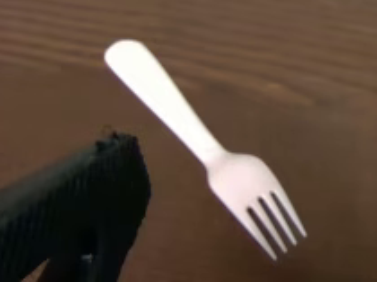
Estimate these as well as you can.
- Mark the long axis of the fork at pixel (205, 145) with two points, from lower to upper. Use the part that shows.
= (298, 244) and (113, 45)
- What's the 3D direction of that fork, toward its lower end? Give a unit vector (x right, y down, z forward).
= x=0.53, y=0.59, z=-0.61
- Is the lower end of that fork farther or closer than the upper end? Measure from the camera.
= closer
